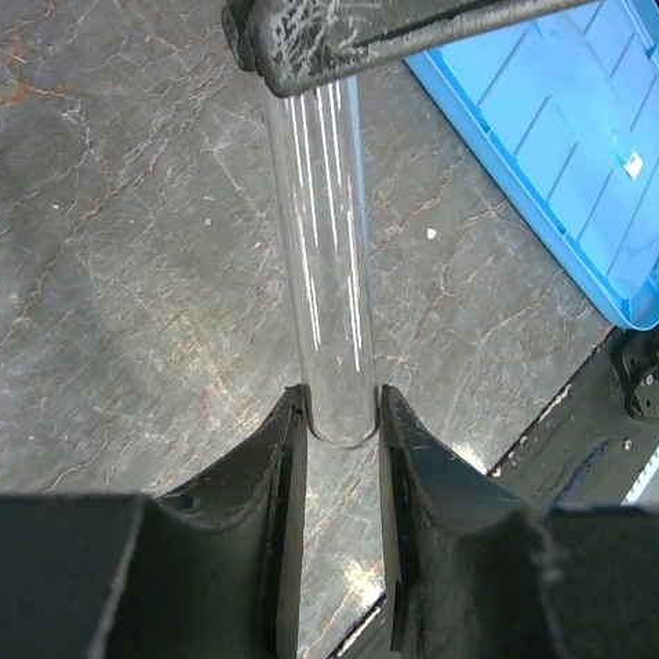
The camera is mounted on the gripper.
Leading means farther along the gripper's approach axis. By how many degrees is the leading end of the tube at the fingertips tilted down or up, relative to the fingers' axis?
64 degrees up.

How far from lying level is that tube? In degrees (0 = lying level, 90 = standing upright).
18 degrees.

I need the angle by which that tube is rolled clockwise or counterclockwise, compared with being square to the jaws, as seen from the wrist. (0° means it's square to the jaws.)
5 degrees counterclockwise.

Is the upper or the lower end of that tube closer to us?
Upper.

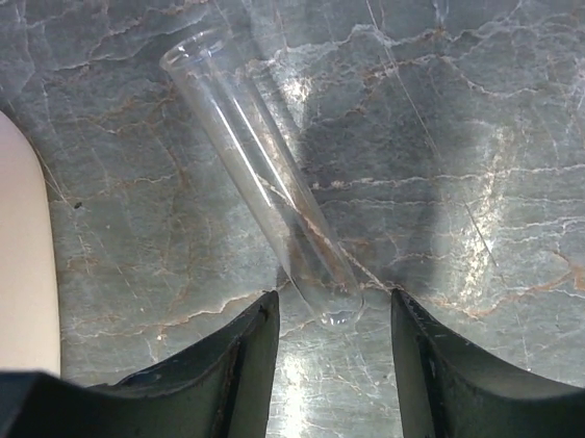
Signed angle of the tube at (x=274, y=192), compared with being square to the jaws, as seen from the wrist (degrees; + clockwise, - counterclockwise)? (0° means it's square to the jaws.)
-28

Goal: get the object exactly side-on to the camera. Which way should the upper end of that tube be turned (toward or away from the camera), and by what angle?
Turn it 10 degrees away from the camera.

